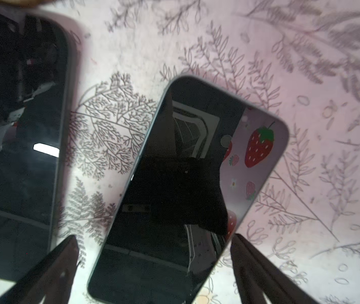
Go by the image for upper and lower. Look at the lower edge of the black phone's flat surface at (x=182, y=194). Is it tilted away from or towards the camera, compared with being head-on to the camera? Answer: away
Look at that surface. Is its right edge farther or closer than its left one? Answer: farther
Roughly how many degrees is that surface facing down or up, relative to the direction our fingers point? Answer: 13° up
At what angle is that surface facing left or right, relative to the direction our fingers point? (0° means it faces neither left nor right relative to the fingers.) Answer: 1° left
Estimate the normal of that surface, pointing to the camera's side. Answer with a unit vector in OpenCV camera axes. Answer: (0.14, 0.26, -0.95)
